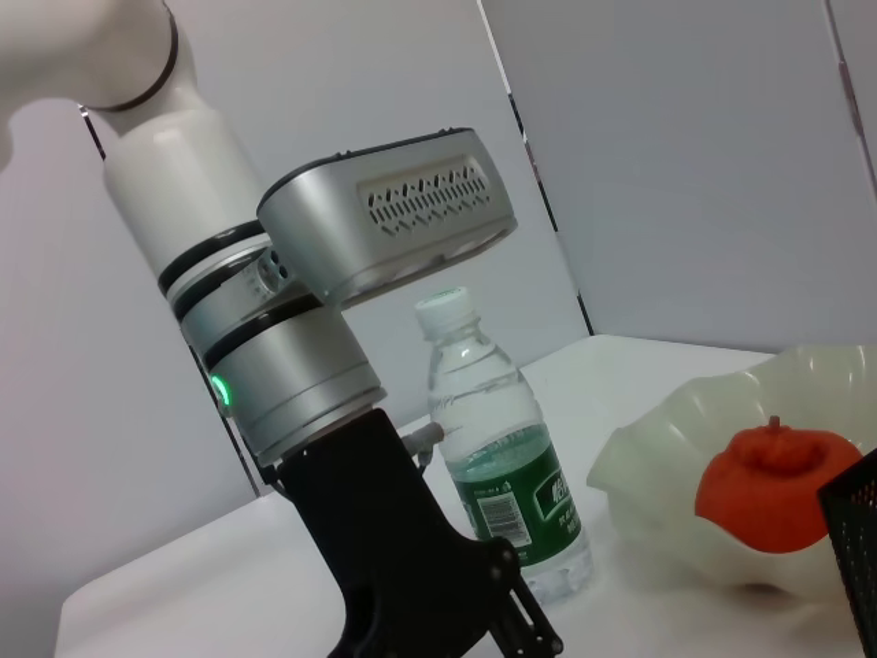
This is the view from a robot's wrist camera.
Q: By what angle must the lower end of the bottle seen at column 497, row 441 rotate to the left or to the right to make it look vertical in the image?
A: Turn it left by 23°
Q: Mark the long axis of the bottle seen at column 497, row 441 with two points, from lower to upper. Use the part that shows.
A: column 562, row 598 and column 436, row 294
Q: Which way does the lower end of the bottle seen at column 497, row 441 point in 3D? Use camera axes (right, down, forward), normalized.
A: [0.38, 0.92, 0.02]
